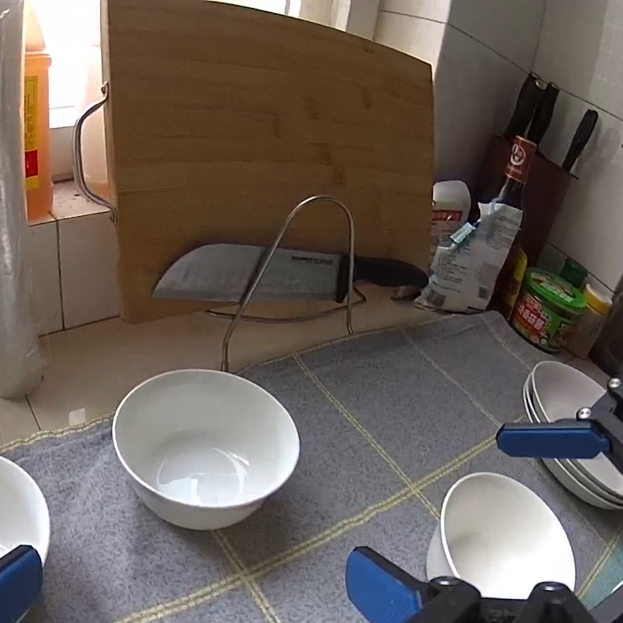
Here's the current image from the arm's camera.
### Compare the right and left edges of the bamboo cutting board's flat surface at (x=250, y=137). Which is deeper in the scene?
The right edge

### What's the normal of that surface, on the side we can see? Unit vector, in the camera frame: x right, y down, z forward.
[0.66, 0.23, -0.71]

